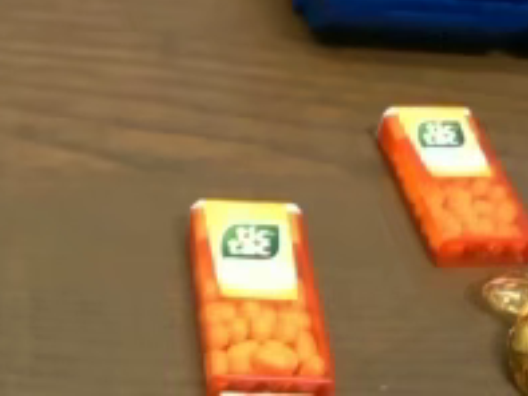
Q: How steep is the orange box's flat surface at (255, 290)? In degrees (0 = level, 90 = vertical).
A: 3°
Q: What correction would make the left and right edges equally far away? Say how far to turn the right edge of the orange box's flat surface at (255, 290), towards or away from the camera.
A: Turn it 12° towards the camera
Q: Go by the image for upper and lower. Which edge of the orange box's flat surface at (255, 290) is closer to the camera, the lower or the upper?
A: The lower edge
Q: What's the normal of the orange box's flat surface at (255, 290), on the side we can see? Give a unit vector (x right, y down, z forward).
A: x=0.18, y=-0.62, z=-0.76
